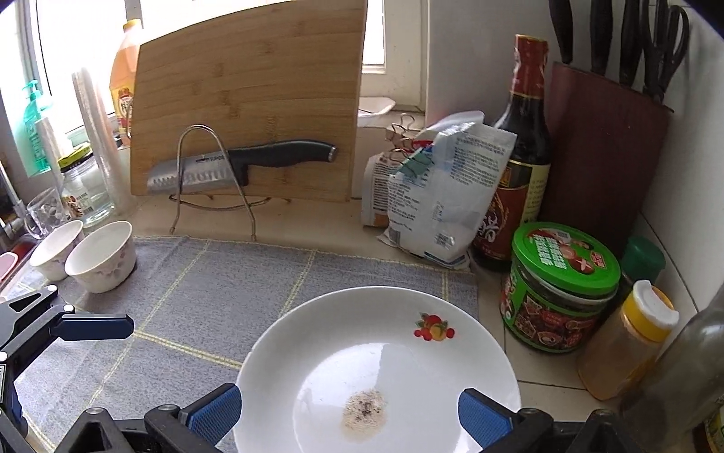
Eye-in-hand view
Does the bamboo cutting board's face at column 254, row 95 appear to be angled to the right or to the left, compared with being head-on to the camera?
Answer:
to the left
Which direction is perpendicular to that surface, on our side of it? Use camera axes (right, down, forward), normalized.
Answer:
x=-0.24, y=0.17, z=-0.96
